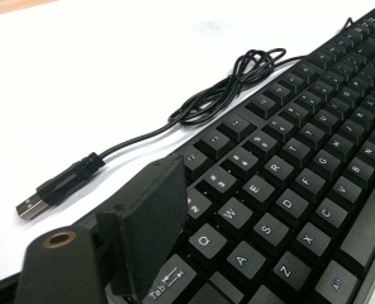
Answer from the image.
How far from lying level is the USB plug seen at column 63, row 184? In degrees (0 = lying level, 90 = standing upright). 6°
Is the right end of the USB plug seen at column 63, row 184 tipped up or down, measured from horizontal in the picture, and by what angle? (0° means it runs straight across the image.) up by 37°
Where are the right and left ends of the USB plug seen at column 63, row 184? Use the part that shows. column 100, row 157 and column 20, row 216
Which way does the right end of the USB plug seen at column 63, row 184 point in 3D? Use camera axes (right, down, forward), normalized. [0.69, -0.65, 0.32]
